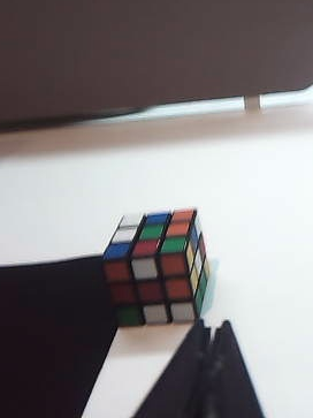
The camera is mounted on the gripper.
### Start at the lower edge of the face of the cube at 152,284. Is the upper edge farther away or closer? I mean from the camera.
Closer

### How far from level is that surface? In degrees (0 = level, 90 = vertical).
89 degrees

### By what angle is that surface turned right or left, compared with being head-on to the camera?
15 degrees left

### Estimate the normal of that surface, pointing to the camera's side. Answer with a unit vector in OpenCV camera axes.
(-0.21, 0.50, -0.84)

